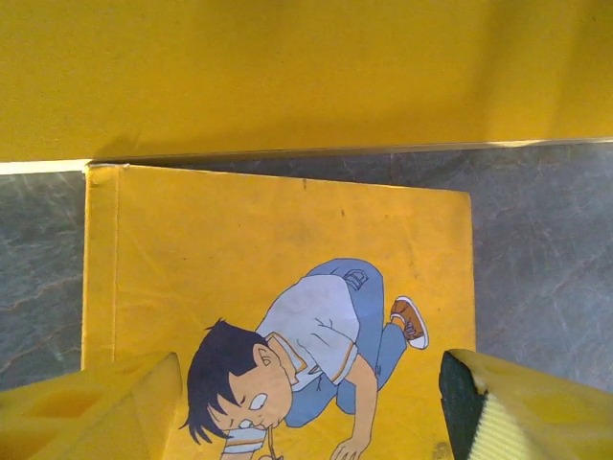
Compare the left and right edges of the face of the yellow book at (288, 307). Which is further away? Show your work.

Normal (right, down, forward): (0.42, -0.05, -0.91)
Result: right

